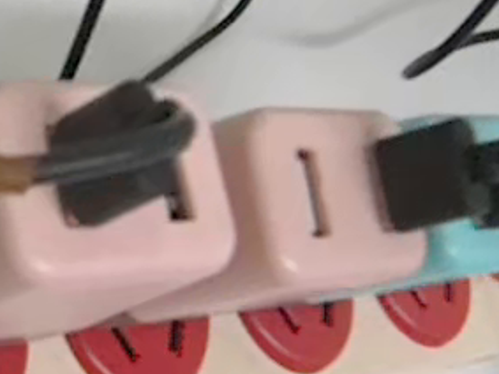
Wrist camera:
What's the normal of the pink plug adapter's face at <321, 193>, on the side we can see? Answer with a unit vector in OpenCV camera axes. (0.68, -0.16, -0.72)
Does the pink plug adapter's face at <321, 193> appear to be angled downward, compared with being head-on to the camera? no
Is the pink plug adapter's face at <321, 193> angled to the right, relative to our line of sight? yes
